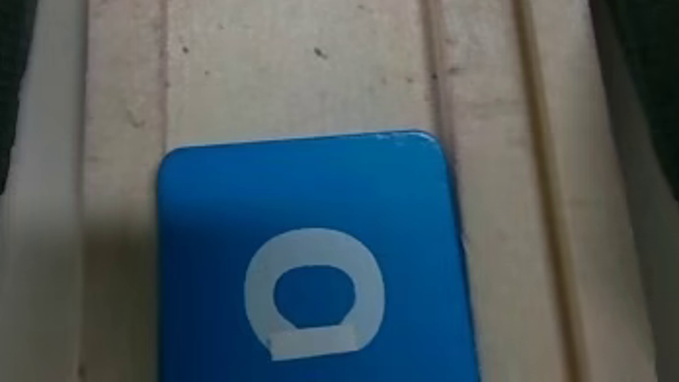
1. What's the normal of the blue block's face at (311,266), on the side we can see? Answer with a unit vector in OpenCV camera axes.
[0.10, 0.00, -1.00]
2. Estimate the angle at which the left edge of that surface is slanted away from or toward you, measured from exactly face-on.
4° toward
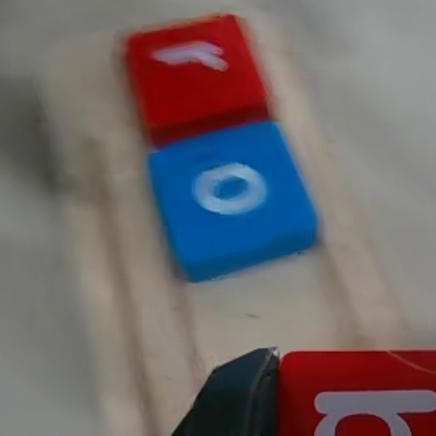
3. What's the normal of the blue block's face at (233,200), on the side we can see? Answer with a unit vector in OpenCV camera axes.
[-0.10, -0.55, -0.83]
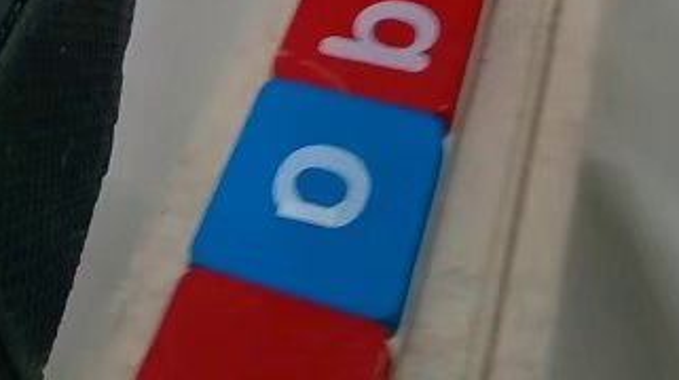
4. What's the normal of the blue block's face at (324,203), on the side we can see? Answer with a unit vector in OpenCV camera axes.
[-0.12, -0.43, -0.89]
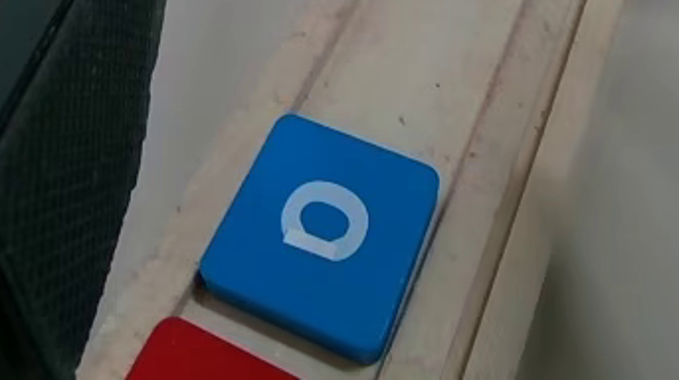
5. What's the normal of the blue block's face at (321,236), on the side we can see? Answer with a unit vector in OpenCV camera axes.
[-0.05, -0.38, -0.92]
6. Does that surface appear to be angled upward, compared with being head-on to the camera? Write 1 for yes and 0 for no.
1
